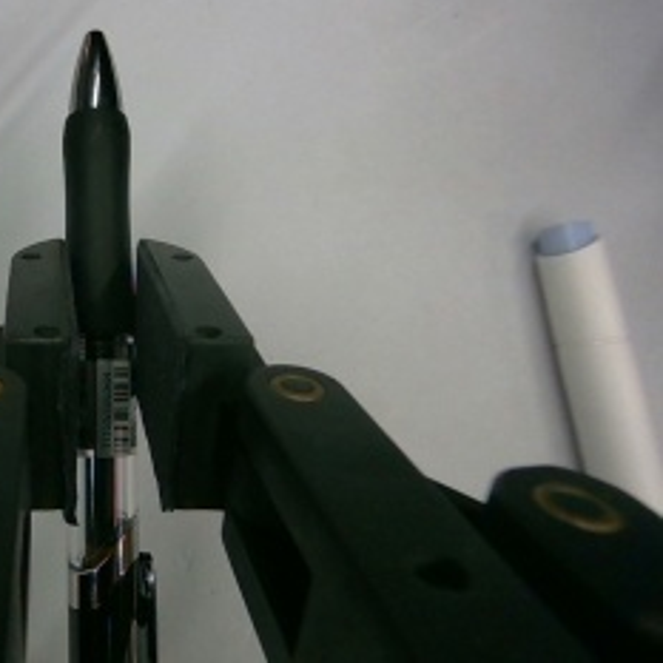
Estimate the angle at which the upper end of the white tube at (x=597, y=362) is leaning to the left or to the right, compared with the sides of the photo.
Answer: 15° to the left
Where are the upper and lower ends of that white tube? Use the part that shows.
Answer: (x=560, y=225) and (x=638, y=510)
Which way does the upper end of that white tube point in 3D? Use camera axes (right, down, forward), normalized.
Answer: [-0.18, -0.98, 0.08]
